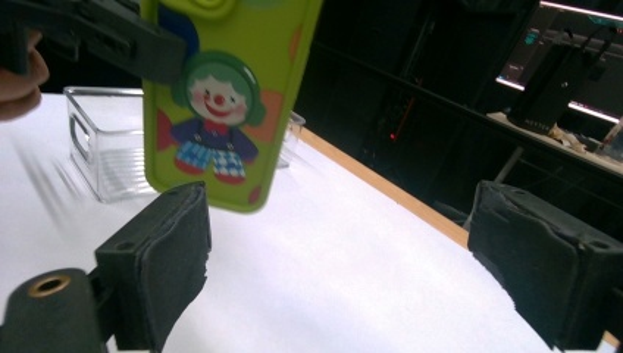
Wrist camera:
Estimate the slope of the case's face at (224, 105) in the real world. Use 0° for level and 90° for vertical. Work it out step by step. Normal (right, down, forward): [-0.02, 0.55, -0.84]
Up: [0.31, -0.84, -0.44]
Result: 84°
